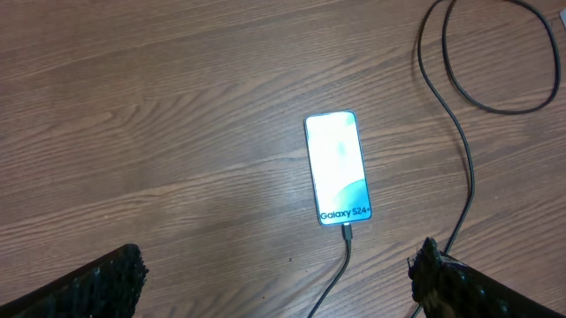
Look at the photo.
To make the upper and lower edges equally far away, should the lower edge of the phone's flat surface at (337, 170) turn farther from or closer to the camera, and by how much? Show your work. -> Normal (right, down, forward): [0.03, -0.12, -0.99]
Result: Turn it 5 deg farther from the camera.
